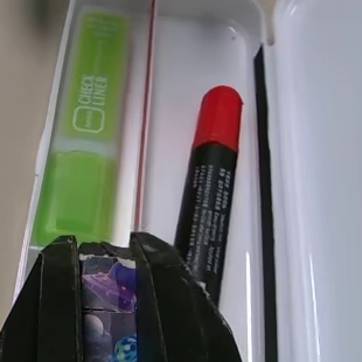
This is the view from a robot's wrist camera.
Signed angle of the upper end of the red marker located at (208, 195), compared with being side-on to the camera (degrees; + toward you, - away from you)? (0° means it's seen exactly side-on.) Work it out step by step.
Ends: upper (222, 86); lower (194, 299)
Axis, lower to upper (right, down, forward): [0.13, -0.85, 0.51]
Result: -31
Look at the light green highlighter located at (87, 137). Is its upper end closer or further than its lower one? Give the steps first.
Ends: upper (109, 13); lower (66, 250)
Axis, lower to upper (right, down, forward): [0.07, -0.87, 0.49]
Result: further
